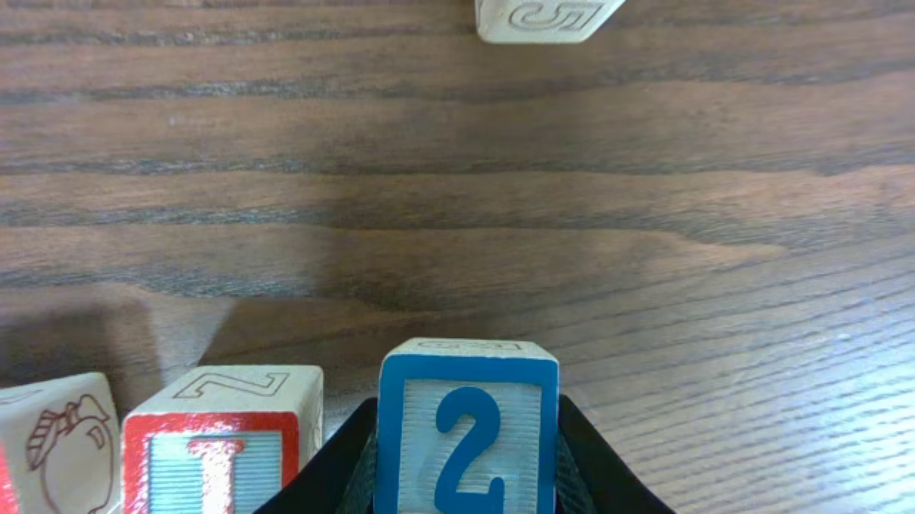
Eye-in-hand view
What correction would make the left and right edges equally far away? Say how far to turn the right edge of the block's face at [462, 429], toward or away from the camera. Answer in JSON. {"turn": "toward", "degrees": 2}
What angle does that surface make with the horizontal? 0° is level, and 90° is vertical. 10 degrees.
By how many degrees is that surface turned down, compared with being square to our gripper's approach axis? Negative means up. -31
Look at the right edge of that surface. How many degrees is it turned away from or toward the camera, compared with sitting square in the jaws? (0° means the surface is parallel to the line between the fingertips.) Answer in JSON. {"direction": "away", "degrees": 2}
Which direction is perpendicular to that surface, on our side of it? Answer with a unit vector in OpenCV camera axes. [0.03, -0.08, -1.00]
